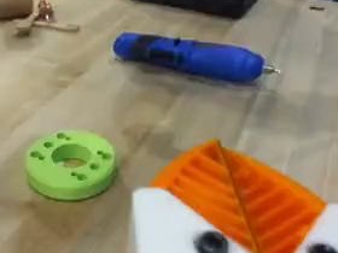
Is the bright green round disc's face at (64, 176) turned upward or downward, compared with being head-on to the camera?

upward

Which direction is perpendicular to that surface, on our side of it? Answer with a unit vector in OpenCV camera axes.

[0.09, -0.82, -0.57]

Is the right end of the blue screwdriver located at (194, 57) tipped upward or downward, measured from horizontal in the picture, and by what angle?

downward by 11°

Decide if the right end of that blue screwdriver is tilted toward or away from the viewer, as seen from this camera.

toward the viewer

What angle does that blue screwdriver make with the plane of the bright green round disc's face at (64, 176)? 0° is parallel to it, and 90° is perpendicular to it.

1°

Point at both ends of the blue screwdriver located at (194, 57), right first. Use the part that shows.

(279, 73) and (114, 42)

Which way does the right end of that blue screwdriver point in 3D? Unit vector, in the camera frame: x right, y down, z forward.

[0.95, 0.24, -0.22]

